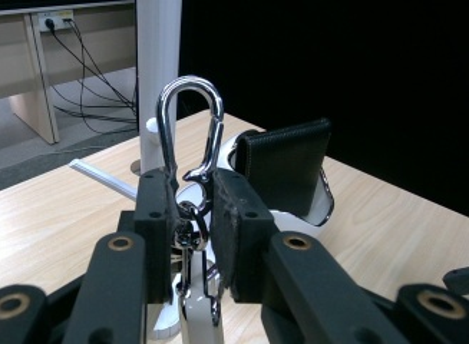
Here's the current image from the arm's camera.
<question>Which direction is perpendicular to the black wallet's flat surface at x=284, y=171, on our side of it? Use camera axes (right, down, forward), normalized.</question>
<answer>[0.55, 0.44, -0.71]</answer>
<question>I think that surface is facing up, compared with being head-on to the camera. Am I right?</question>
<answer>Nope</answer>
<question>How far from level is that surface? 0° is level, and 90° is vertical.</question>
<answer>83°</answer>
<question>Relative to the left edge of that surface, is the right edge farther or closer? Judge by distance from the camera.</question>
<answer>Farther</answer>
